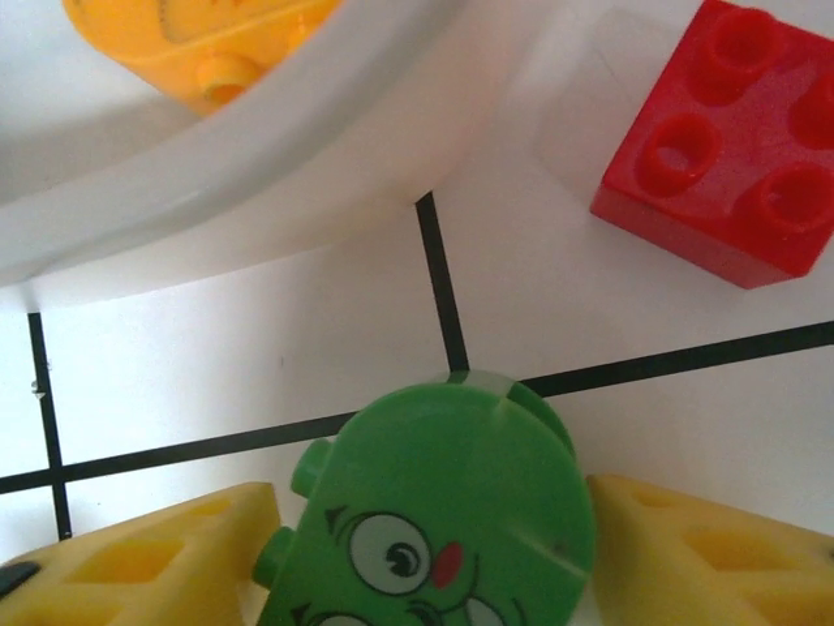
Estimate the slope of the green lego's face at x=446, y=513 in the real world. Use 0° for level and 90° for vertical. 11 degrees
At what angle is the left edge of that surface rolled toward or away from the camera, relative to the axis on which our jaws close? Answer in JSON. {"direction": "away", "degrees": 3}
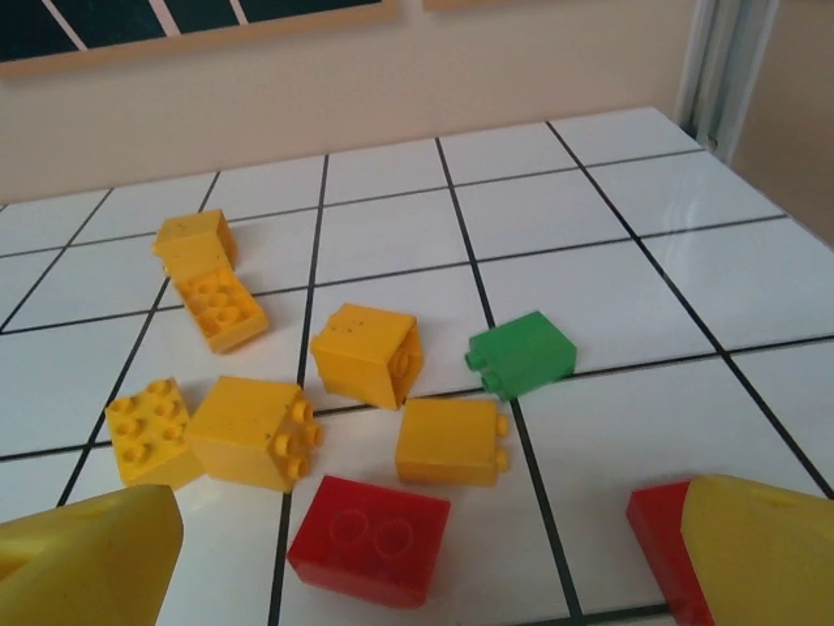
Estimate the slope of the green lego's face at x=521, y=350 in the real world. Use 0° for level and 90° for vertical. 1 degree
